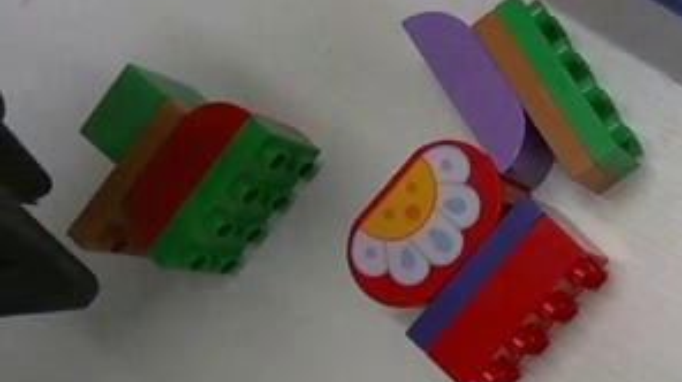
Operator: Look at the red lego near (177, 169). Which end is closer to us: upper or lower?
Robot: the upper end
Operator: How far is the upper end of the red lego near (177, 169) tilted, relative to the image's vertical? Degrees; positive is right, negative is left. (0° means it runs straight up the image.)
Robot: 35
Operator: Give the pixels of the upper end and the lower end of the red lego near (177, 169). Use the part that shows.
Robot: (227, 98) and (126, 241)
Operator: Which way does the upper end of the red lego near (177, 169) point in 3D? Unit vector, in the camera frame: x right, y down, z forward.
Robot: (0.57, -0.80, -0.20)
